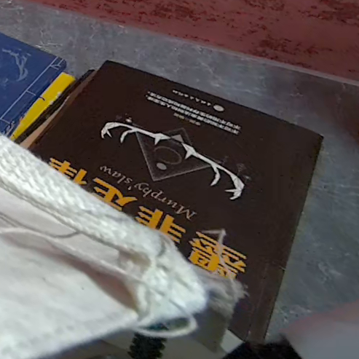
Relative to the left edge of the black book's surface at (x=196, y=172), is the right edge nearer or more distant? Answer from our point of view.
more distant
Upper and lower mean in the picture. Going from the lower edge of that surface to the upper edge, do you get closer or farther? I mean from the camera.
farther
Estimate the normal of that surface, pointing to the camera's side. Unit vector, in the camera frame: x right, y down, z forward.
(0.33, -0.67, -0.66)
